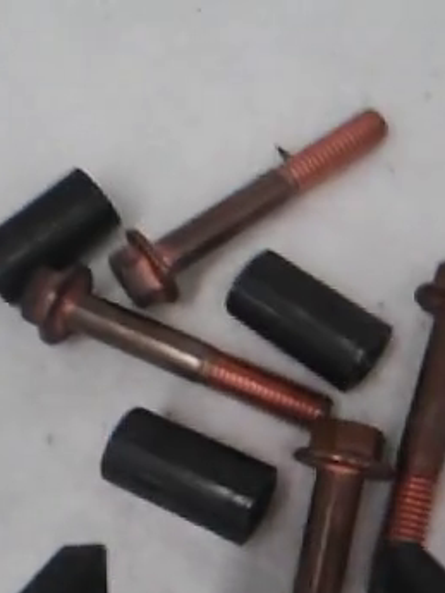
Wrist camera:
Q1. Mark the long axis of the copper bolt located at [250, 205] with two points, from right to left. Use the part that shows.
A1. [384, 120] and [122, 285]

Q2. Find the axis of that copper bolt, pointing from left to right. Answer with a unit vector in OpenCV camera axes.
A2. [0.83, -0.53, 0.18]

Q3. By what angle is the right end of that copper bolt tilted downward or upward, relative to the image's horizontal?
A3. Upward by 32°

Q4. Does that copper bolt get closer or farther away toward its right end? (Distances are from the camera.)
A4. Farther away

